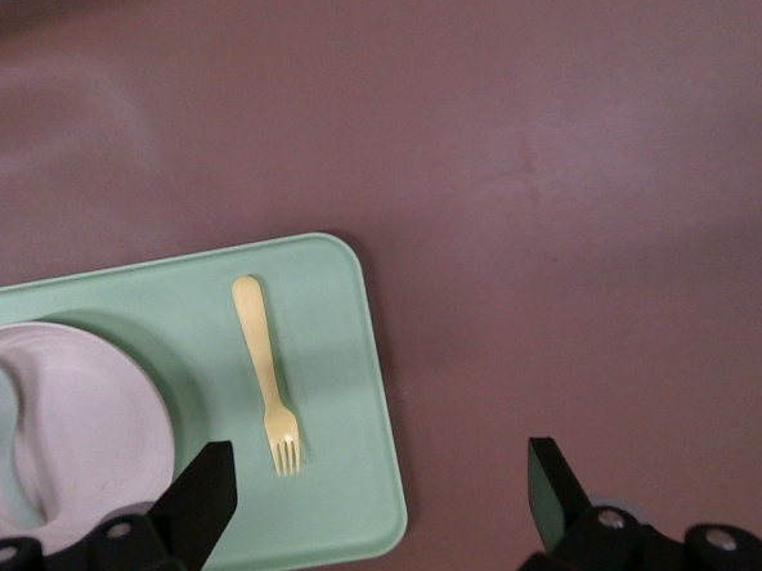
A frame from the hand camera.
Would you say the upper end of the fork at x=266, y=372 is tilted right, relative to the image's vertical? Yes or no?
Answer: no
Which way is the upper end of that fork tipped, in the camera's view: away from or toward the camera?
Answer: toward
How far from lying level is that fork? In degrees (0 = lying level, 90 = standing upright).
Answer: 1°
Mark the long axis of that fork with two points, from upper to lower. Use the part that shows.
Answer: x=242, y=276 and x=291, y=474
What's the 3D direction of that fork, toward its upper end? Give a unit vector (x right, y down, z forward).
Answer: (-0.20, -0.97, -0.15)
